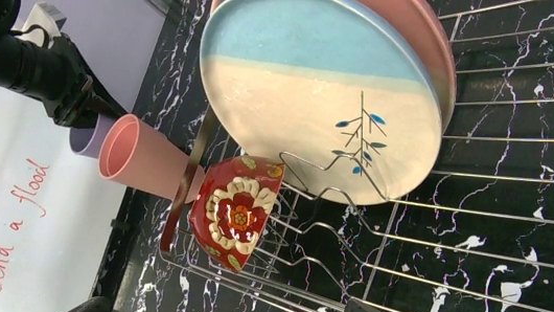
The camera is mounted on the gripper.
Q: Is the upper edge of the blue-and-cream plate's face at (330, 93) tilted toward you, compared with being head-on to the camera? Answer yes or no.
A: yes
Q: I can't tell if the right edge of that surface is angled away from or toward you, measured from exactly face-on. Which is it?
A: toward me
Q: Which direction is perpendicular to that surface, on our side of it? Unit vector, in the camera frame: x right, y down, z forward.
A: [-0.50, 0.68, -0.53]
